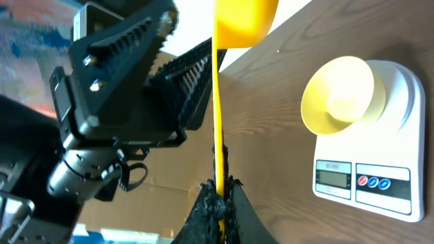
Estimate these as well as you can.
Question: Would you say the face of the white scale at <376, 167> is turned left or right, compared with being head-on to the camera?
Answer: left

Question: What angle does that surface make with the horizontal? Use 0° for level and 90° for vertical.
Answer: 7°

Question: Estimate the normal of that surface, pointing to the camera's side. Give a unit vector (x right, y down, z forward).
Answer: [-0.92, -0.15, -0.37]

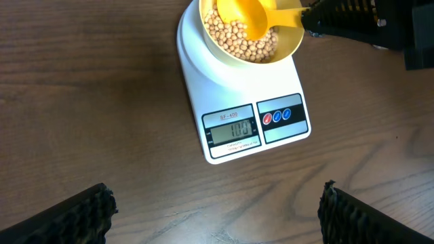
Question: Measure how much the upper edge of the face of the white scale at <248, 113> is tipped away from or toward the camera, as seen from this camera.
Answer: away from the camera by 6°

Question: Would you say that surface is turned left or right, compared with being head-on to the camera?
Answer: right

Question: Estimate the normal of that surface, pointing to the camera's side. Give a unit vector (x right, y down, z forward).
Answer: [0.24, -0.07, -0.97]

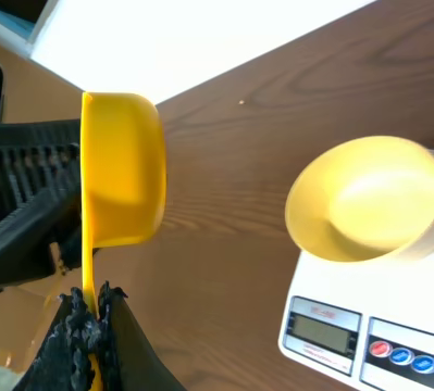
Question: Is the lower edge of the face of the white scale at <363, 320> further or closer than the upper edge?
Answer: closer

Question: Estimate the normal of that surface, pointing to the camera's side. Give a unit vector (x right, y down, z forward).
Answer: [-0.71, -0.32, -0.63]

